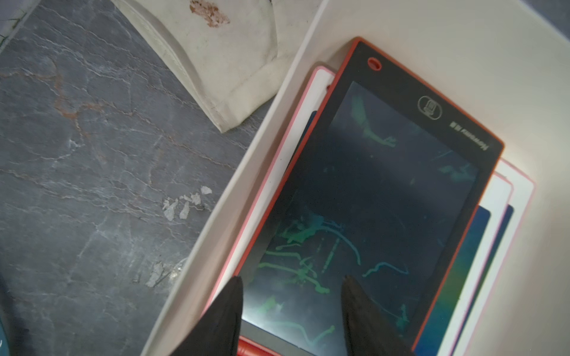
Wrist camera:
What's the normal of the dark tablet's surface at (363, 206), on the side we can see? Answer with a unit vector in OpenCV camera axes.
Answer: [0.10, 0.01, -0.99]
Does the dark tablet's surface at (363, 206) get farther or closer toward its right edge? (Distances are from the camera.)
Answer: farther
